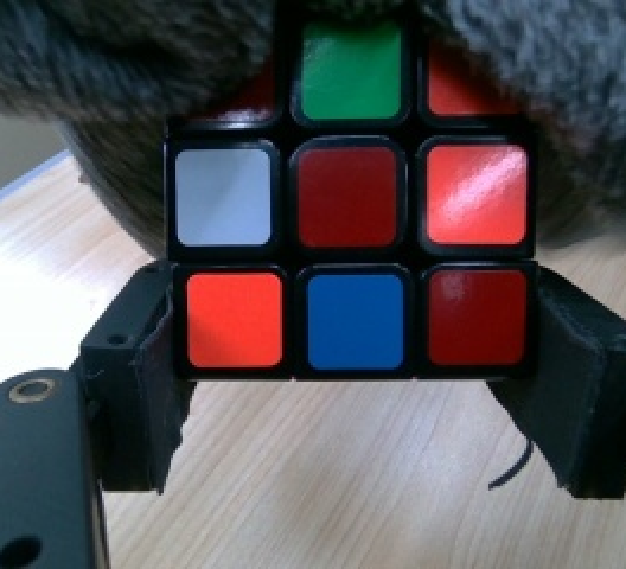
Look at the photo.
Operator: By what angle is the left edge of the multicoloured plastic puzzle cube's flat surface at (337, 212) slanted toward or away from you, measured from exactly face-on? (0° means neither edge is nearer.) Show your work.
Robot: Normal (right, down, forward): [-0.01, 0.15, -0.99]
Result: 2 deg toward me.
